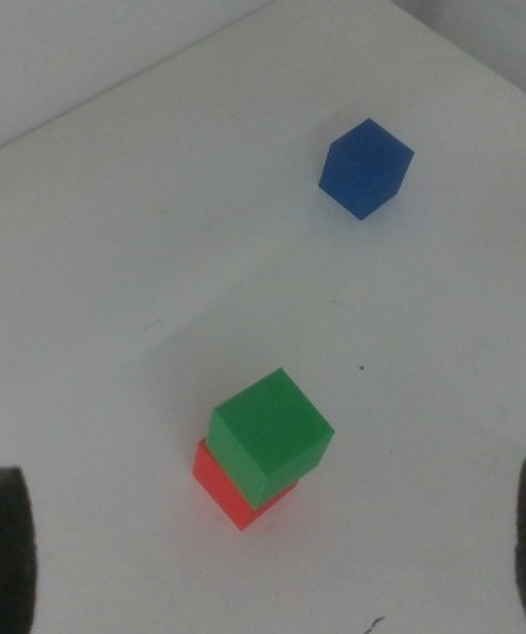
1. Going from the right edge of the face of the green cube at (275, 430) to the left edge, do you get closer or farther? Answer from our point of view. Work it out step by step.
Normal (right, down, forward): [0.14, -0.47, -0.87]
Result: Closer.
